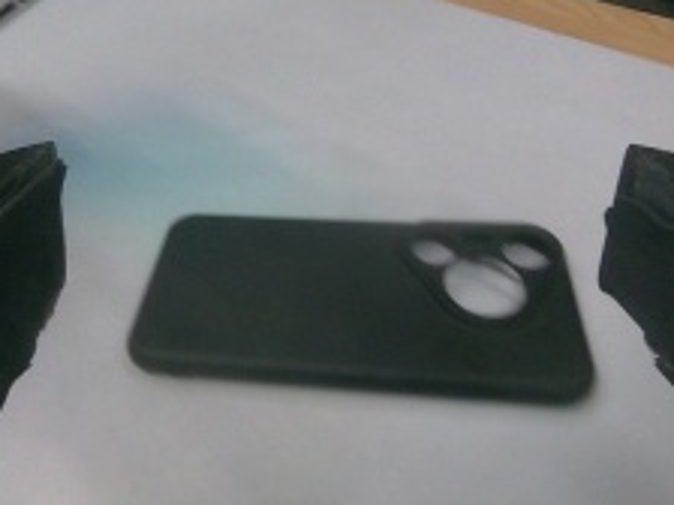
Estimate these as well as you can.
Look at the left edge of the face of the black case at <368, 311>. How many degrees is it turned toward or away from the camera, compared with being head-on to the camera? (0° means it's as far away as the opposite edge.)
away by 1 degree

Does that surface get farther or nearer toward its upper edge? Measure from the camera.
farther

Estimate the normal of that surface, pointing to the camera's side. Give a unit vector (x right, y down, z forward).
[-0.04, -0.67, -0.74]

